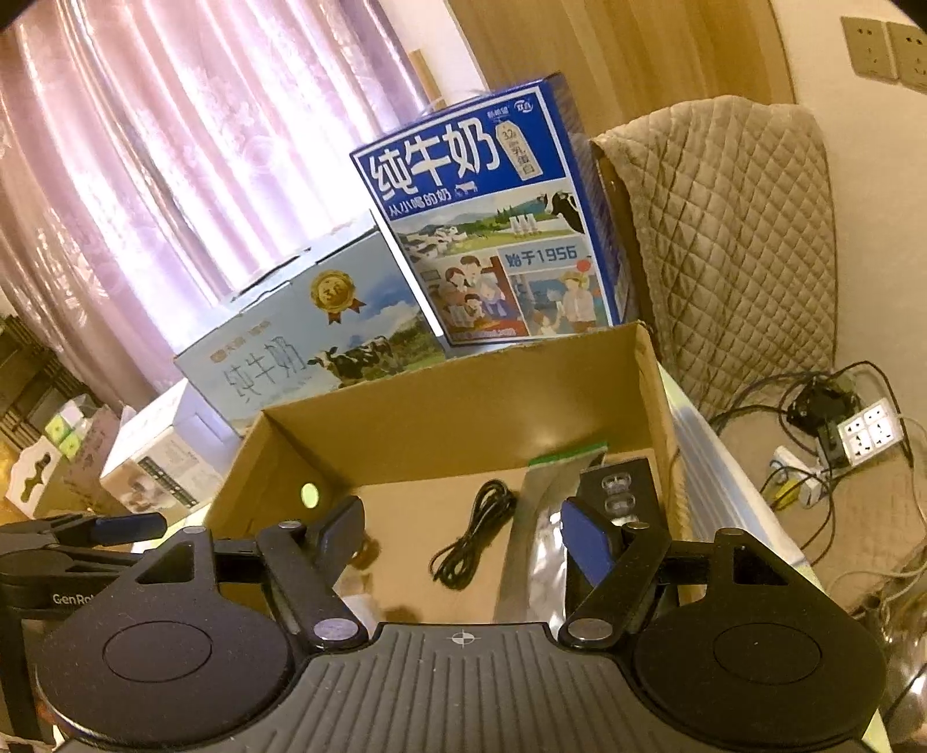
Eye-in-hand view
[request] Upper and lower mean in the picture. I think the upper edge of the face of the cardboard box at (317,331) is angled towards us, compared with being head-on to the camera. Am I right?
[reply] yes
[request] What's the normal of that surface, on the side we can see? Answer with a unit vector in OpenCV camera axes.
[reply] [0.26, 0.52, -0.81]
